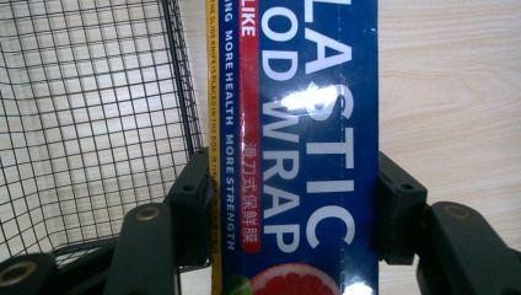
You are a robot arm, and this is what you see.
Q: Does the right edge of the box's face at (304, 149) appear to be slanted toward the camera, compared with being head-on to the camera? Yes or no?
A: no
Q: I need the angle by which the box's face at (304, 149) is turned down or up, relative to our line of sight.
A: up by 2°
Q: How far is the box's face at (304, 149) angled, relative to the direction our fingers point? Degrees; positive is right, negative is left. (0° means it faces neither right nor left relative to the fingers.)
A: 7
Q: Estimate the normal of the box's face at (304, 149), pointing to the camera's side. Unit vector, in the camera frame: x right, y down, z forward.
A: x=0.11, y=-0.04, z=-0.99
